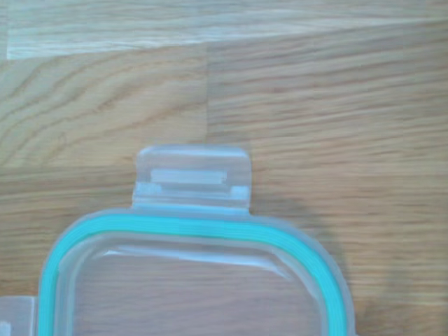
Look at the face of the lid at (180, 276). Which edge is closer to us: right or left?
the right edge

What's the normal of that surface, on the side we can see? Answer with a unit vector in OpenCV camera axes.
x=-0.25, y=-0.07, z=-0.96

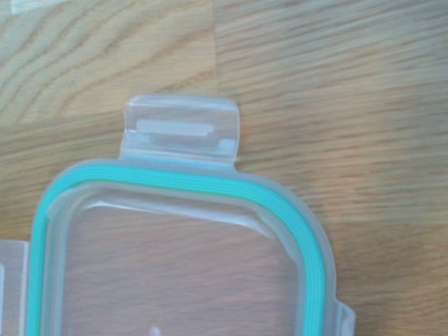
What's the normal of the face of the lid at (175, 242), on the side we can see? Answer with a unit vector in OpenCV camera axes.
x=-0.35, y=0.02, z=-0.93

